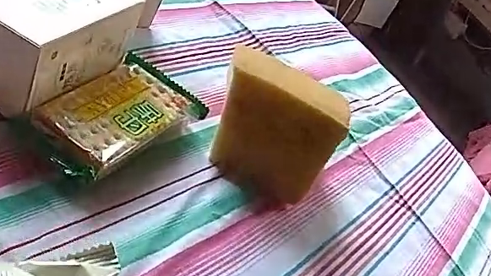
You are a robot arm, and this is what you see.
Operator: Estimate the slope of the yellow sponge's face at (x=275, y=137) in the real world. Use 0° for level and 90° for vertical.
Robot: 83 degrees.
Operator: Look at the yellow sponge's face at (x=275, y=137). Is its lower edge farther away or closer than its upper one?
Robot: Farther away.
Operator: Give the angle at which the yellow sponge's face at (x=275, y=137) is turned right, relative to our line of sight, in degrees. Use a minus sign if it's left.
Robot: -7
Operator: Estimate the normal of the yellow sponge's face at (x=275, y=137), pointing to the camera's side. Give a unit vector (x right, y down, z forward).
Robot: (-0.17, 0.40, -0.90)
